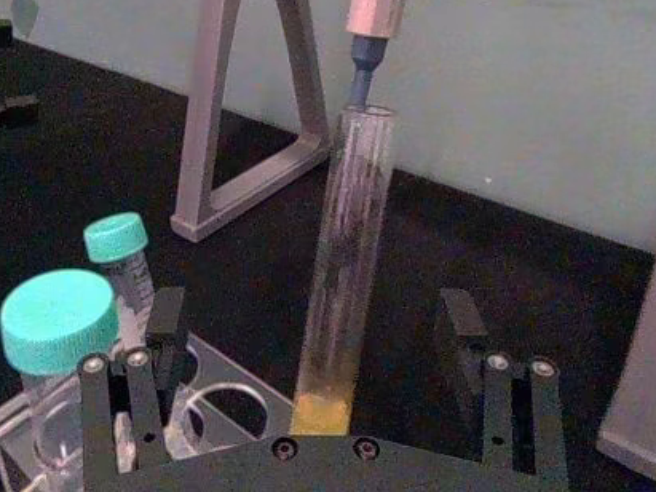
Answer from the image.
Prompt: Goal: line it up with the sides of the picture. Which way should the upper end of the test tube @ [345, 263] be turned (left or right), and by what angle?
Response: turn it 9 degrees left

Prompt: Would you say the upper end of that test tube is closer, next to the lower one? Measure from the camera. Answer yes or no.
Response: yes

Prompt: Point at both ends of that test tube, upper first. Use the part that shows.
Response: [369, 106] and [318, 438]

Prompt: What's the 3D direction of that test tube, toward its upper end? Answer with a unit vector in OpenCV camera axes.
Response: x=0.14, y=-0.92, z=-0.37

